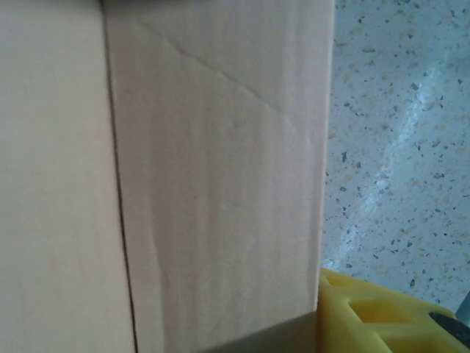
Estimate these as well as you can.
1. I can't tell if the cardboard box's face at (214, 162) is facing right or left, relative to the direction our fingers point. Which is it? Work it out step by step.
Normal (right, down, forward): (0.19, 0.17, -0.97)
Fingers: (0.02, -0.46, 0.89)
Result: right
